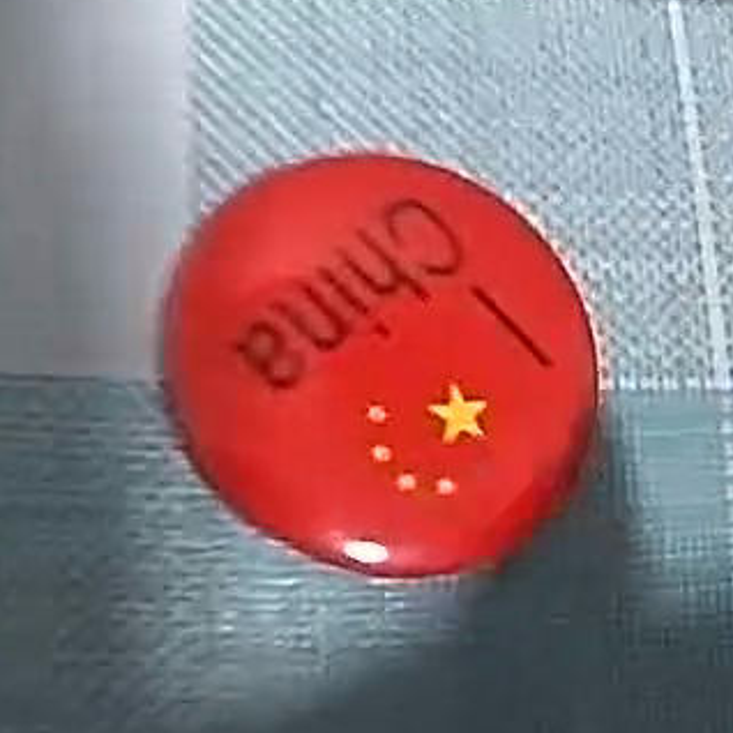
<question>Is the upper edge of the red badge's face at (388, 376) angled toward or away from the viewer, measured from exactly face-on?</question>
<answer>Away from the viewer.</answer>
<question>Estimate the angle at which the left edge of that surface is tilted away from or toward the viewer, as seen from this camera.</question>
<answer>20° toward the viewer.</answer>
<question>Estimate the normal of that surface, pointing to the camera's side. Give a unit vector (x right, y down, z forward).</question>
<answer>x=0.32, y=-0.30, z=-0.90</answer>
